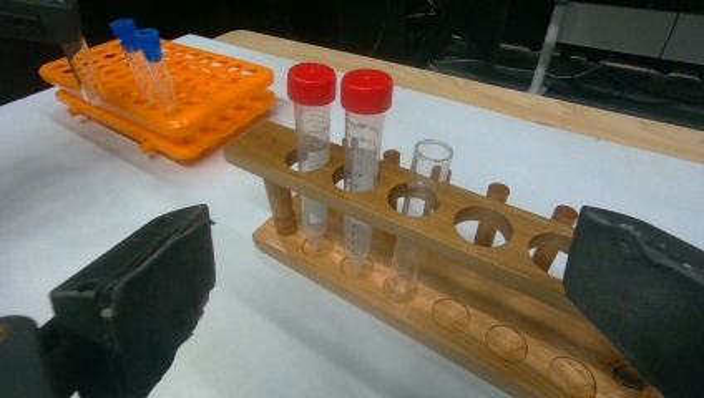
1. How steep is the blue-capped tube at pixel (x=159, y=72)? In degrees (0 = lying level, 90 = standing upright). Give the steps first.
Ends: lower (x=172, y=111); upper (x=145, y=29)
Axis, upper to lower (right, down, forward): (-0.06, 0.71, 0.70)
Up: (-0.05, -0.72, -0.69)
Result: 84°
